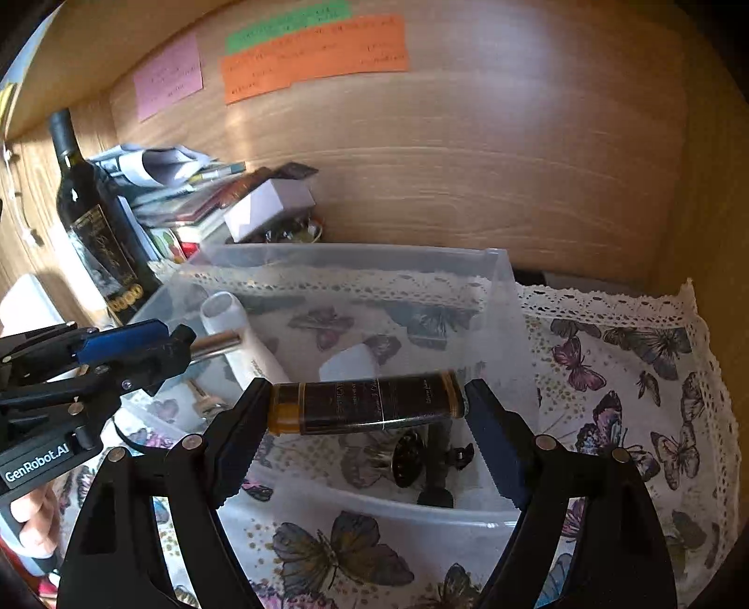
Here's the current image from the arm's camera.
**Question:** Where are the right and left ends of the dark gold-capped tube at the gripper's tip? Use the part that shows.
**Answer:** column 465, row 392 and column 267, row 411

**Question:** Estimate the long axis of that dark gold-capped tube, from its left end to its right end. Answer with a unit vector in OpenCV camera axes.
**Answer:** (0.99, -0.08, 0.09)

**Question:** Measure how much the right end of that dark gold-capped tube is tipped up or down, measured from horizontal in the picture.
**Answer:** up by 6°

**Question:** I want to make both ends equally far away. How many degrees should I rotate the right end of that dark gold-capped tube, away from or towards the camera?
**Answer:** turn it towards the camera by 2°

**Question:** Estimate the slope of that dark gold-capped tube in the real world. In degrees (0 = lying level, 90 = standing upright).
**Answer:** 5°

